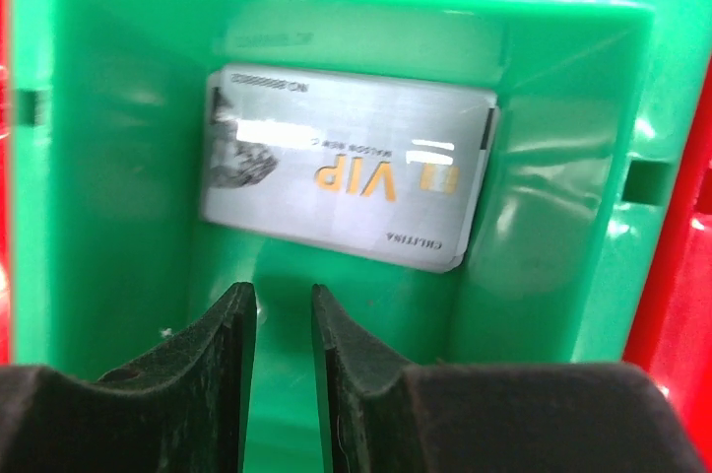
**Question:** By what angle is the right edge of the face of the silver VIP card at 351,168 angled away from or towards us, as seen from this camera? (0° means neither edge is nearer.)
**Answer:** Towards us by 3°.

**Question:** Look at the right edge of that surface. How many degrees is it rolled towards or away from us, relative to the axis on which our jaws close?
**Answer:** Towards us by 10°.

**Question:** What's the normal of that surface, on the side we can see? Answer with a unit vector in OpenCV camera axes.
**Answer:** (-0.05, 0.25, -0.97)

